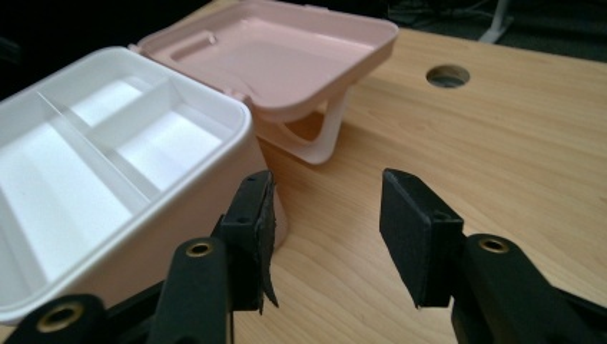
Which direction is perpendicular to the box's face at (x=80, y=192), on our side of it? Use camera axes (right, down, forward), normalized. [-0.19, -0.61, -0.77]
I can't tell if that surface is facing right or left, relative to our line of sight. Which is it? Left.
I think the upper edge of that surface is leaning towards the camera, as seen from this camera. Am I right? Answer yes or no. No.
